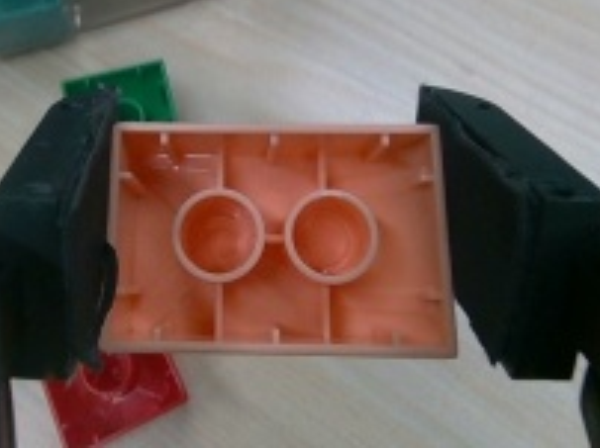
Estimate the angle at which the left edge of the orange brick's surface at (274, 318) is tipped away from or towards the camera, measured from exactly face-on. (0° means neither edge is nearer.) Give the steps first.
Normal (right, down, forward): (0.04, -0.12, -0.99)
Result: 0 degrees.
